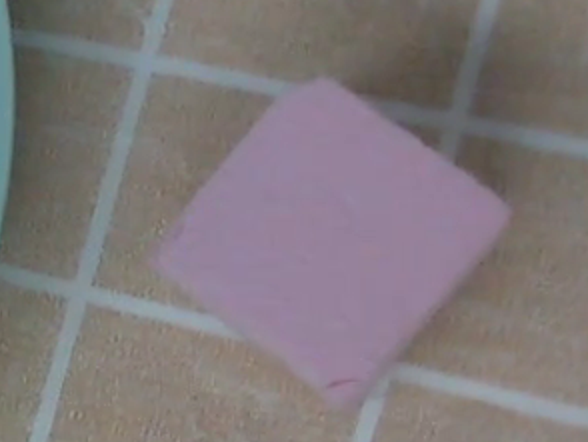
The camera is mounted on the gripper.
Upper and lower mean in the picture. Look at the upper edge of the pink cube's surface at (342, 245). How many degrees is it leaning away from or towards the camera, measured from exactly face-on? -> 7° away from the camera
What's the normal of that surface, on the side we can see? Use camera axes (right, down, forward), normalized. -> [-0.05, -0.14, -0.99]
